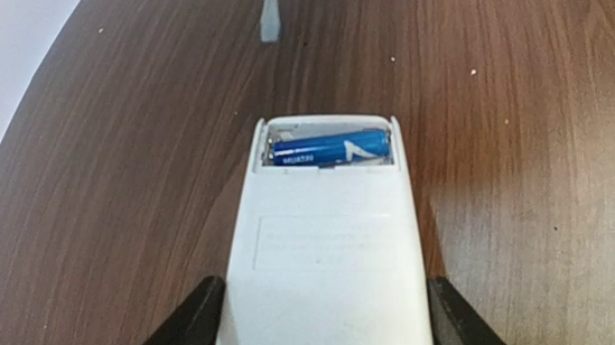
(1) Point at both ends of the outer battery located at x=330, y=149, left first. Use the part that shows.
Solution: x=271, y=155 and x=389, y=143
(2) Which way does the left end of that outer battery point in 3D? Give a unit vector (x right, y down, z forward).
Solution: [-1.00, 0.10, -0.01]
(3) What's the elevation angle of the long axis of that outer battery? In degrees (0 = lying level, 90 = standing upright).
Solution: 23°.
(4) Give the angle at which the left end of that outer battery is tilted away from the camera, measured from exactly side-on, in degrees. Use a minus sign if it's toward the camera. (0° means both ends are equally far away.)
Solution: -5
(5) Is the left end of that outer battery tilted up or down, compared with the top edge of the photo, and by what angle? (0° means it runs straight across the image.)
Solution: 6° down.
